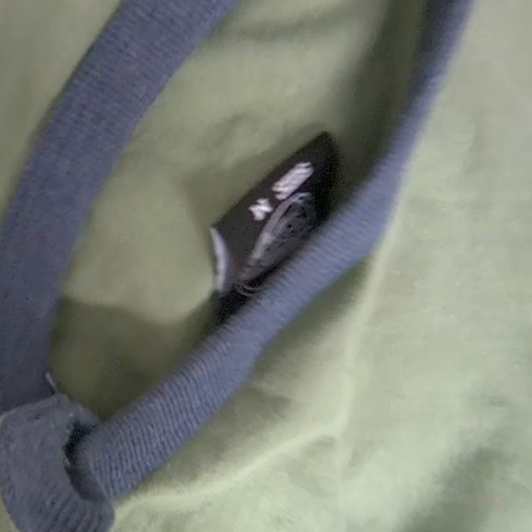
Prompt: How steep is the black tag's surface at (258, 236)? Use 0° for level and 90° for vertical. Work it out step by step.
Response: Normal (right, down, forward): x=0.36, y=0.01, z=-0.93
Up: x=0.40, y=0.10, z=-0.91
Result: 6°

